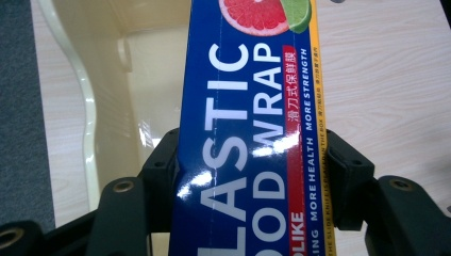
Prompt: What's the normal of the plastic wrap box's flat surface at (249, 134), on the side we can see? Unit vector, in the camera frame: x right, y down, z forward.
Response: [0.03, -0.27, -0.96]

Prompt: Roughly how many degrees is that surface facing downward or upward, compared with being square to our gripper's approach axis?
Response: 33 degrees upward

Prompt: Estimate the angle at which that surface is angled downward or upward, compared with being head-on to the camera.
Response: 14 degrees upward

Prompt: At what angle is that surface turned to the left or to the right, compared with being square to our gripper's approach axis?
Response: 2 degrees to the right

